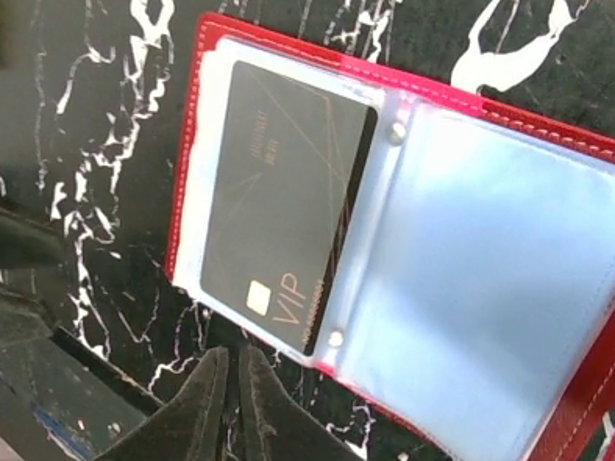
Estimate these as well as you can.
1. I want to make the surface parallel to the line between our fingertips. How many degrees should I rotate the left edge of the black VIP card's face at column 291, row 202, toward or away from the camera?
Turn it toward the camera by 40 deg.
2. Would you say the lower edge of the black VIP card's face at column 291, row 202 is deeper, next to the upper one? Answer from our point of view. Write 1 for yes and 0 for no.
1
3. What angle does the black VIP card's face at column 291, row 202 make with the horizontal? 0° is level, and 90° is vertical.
1 deg.
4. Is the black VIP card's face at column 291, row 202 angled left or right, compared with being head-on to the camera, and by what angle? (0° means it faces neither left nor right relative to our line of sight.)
Left by 37 deg.
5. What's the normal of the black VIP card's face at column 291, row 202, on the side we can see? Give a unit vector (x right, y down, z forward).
x=-0.57, y=0.23, z=-0.79
